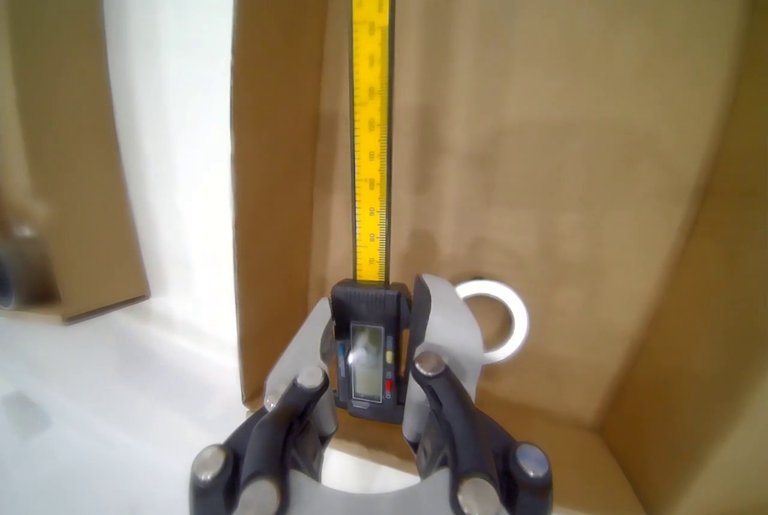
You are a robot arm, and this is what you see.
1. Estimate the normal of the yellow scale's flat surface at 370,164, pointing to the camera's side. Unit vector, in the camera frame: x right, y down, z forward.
[-0.06, 0.18, -0.98]
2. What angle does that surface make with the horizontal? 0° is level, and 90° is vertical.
11 deg
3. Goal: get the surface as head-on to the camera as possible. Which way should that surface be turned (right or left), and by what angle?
Turn it 6 deg right
